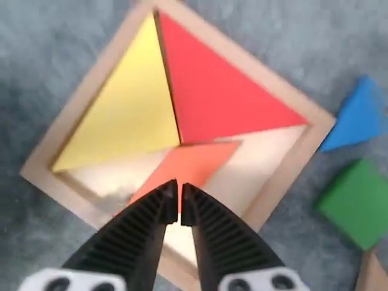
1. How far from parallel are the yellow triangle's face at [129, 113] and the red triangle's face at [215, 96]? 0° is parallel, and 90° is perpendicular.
3 deg
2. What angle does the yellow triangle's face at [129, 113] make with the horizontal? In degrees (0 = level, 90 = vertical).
2 deg
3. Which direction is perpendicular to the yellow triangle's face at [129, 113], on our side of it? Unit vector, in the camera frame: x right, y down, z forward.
(-0.03, 0.03, -1.00)
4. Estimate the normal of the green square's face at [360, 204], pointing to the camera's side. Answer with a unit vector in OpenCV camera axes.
(-0.01, 0.01, -1.00)
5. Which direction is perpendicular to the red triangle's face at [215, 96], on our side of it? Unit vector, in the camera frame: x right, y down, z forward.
(0.02, 0.02, -1.00)
